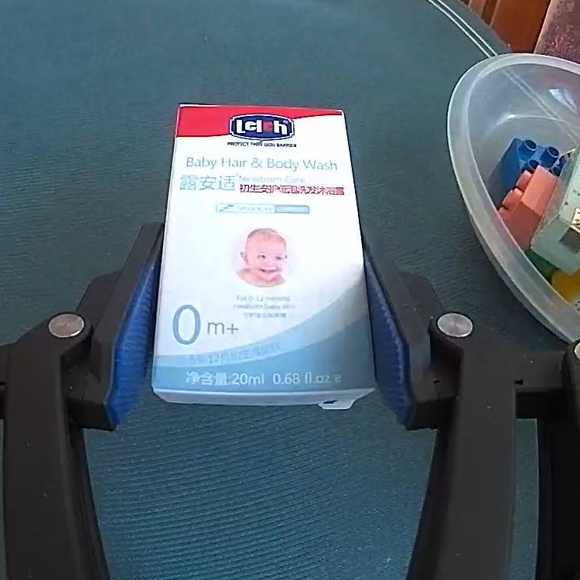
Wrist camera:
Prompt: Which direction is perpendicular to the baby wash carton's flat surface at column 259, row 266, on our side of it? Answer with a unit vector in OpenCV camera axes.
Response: [0.13, -0.30, -0.95]

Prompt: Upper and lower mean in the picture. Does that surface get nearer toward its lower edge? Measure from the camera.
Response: yes

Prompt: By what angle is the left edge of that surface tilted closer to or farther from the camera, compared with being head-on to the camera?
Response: 5 degrees closer to the camera

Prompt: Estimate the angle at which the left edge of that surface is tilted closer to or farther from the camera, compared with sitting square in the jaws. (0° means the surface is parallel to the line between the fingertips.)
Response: 3 degrees closer to the camera

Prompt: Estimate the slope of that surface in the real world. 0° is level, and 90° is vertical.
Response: 10 degrees

